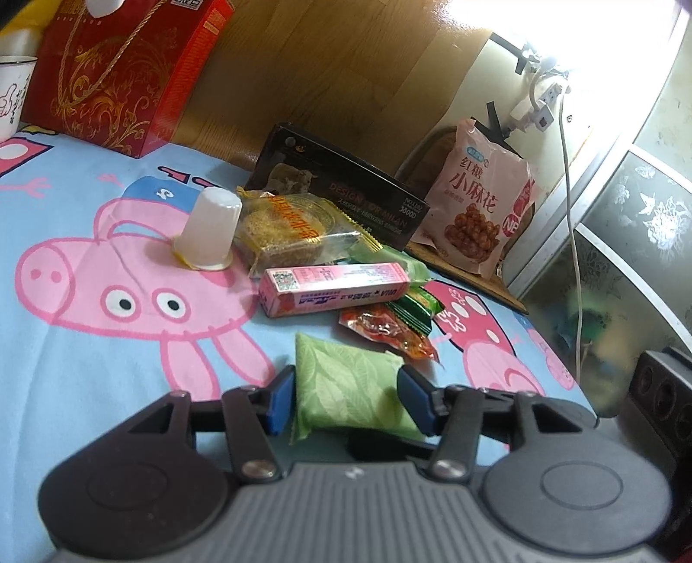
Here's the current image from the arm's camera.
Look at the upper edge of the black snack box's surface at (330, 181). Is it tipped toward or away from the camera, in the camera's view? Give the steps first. Normal (right, down, forward): x=0.09, y=0.49, z=-0.87
Result: Toward
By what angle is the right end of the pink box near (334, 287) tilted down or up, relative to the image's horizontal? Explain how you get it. Ends: right (409, 280); left (259, 295)
Result: 6° up
